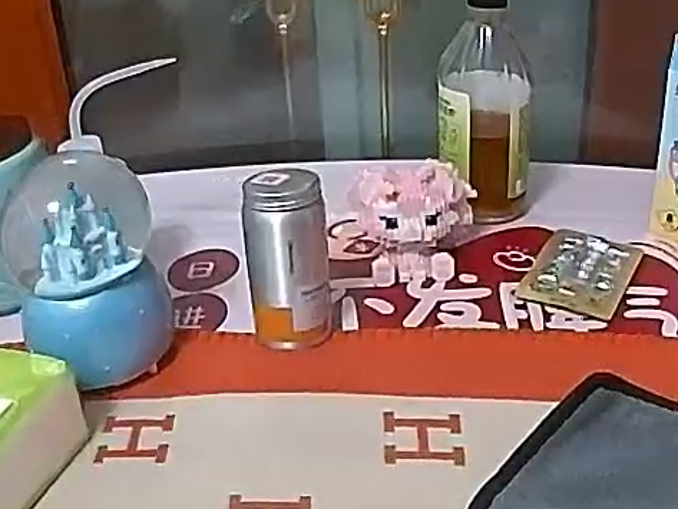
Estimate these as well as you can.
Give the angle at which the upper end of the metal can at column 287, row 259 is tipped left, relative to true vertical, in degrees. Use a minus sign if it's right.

-3

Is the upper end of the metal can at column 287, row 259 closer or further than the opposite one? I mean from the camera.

closer

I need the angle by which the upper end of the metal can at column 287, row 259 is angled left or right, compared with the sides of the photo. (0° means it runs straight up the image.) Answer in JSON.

{"direction": "left", "degrees": 3}

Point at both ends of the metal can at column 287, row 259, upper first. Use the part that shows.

column 283, row 169 and column 292, row 349

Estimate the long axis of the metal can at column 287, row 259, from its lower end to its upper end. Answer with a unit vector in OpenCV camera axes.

x=-0.02, y=-0.93, z=-0.37

